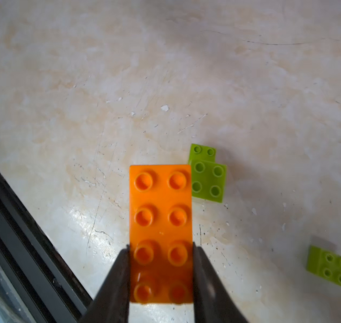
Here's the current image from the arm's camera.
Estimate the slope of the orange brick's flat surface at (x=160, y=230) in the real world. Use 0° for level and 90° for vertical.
8°.
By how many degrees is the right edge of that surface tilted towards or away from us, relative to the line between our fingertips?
1° towards.
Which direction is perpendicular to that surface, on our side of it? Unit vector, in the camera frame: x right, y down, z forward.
x=0.04, y=-0.10, z=-0.99
